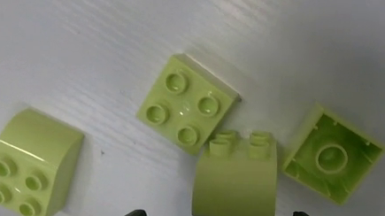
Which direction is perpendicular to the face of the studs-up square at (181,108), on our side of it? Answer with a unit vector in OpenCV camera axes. [-0.20, 0.18, -0.96]
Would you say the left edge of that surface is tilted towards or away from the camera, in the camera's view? Away.
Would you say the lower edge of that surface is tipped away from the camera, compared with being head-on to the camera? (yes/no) Yes.
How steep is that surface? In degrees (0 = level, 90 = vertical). 1°.
